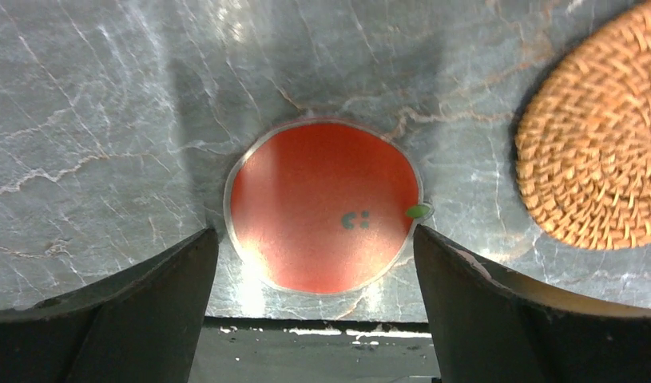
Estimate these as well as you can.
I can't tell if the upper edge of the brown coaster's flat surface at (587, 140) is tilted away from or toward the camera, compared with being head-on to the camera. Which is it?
Toward.
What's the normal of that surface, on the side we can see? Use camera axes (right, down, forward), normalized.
(0.04, 0.48, -0.87)
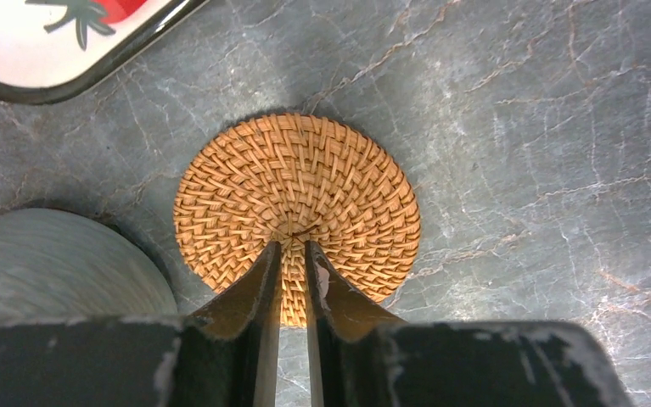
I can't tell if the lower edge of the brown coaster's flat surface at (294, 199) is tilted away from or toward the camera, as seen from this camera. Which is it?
Away.
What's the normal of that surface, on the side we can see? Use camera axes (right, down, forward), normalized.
(-0.01, 0.45, -0.89)
